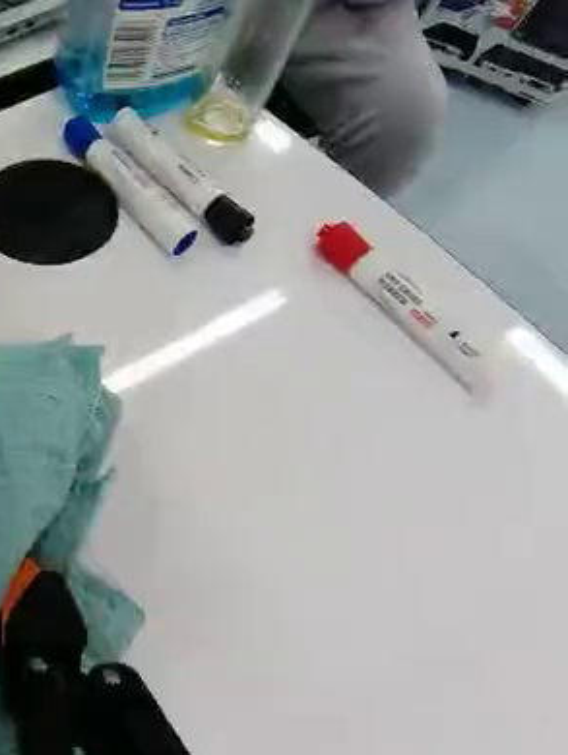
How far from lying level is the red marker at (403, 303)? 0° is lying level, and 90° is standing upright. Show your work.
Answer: Ends: right (489, 389); left (323, 226)
Axis, left to right (right, down, forward): (0.61, 0.78, -0.13)
Up: (0.49, -0.52, -0.70)
Result: 1°.
